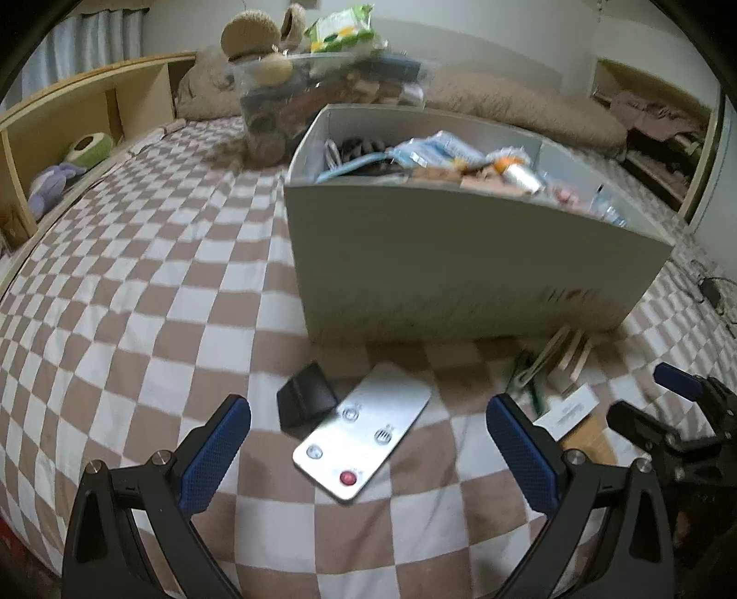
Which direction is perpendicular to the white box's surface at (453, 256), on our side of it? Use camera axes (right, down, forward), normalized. x=0.04, y=0.73, z=-0.69
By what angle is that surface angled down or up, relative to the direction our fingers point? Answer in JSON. {"direction": "down", "degrees": 35}
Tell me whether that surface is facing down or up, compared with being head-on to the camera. Down
